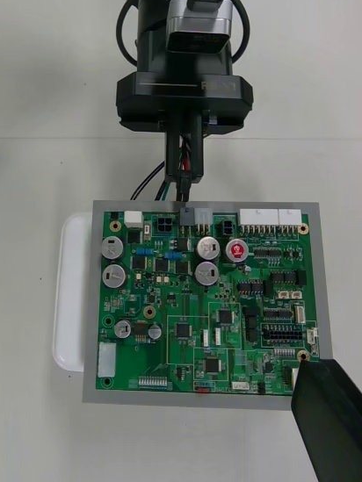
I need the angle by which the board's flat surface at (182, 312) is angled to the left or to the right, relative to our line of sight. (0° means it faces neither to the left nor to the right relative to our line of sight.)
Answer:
Right by 3°
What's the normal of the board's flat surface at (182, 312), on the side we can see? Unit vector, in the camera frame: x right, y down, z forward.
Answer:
(0.05, -0.10, -0.99)
